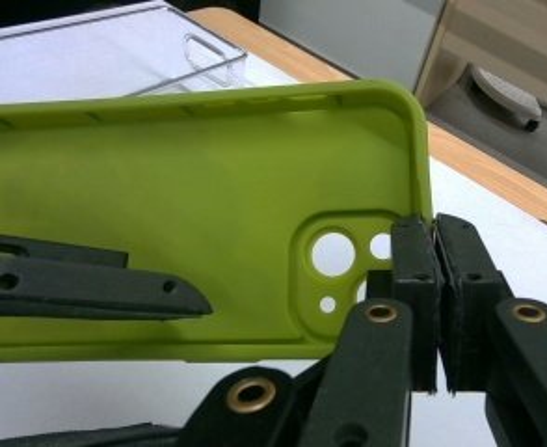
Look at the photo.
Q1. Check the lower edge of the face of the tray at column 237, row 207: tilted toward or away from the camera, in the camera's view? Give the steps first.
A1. Normal (right, down, forward): x=-0.36, y=-0.17, z=-0.91
Result: toward

